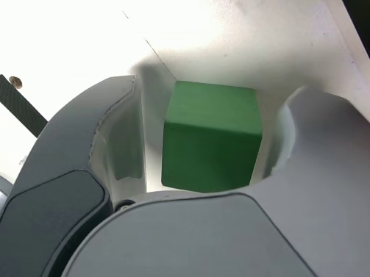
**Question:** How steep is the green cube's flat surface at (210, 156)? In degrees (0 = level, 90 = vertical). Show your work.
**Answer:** Normal (right, down, forward): (-0.14, 0.54, -0.83)
Up: (-0.12, 0.61, -0.78)
Result: 5 degrees.

